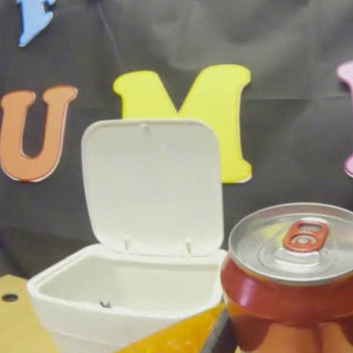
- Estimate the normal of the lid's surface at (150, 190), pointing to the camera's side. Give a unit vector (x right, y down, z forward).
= x=-0.25, y=0.16, z=-0.95
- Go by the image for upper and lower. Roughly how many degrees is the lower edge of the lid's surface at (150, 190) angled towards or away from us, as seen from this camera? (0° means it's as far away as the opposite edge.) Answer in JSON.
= {"direction": "away", "degrees": 13}
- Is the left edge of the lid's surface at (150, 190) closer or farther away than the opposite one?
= farther away
